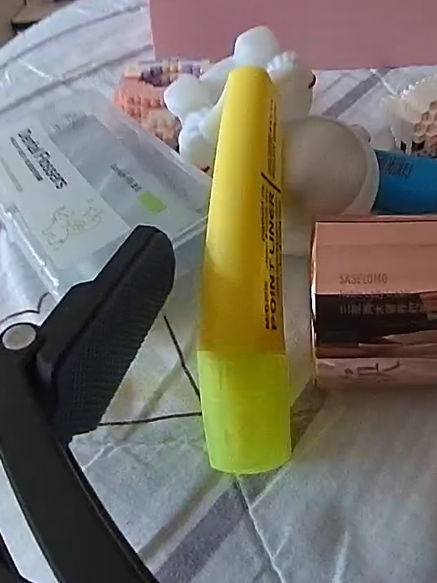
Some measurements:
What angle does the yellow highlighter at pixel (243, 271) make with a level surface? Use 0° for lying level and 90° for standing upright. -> 23°
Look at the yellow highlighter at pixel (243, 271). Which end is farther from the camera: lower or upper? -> the upper end
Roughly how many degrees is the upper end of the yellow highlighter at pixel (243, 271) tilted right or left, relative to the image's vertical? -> 1° right
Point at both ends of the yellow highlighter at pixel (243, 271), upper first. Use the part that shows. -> (254, 67) and (248, 473)
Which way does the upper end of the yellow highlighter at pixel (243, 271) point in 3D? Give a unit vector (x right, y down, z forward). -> x=0.05, y=-0.97, z=0.24
